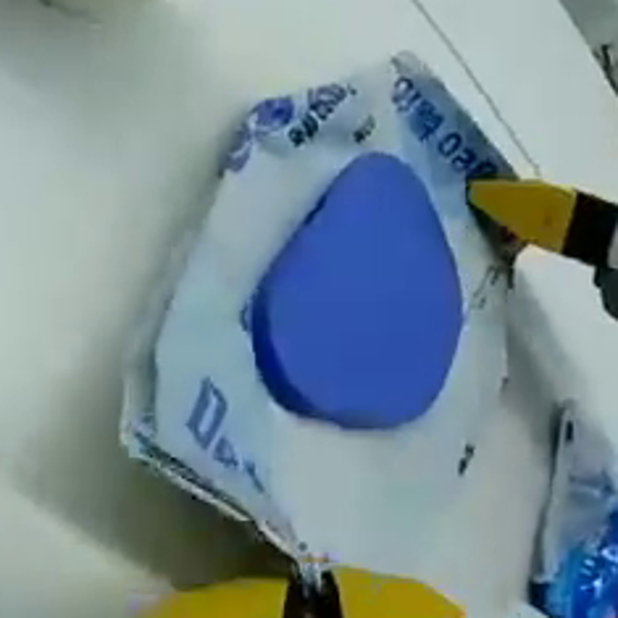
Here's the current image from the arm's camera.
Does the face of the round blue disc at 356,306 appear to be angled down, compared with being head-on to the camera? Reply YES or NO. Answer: NO
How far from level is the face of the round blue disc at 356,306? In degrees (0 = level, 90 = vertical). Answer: 1°
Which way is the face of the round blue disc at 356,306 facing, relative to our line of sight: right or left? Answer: right
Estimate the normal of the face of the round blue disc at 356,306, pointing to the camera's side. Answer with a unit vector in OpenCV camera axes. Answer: (0.64, -0.28, -0.72)
